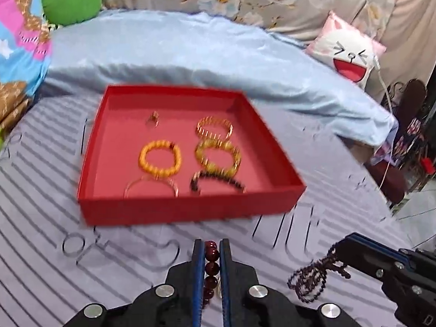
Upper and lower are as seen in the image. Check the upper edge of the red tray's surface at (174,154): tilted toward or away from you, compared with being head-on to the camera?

Away from me

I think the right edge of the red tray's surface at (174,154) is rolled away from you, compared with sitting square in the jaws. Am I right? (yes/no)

Yes

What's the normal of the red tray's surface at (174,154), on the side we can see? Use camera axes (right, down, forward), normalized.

(0.22, -0.73, -0.65)

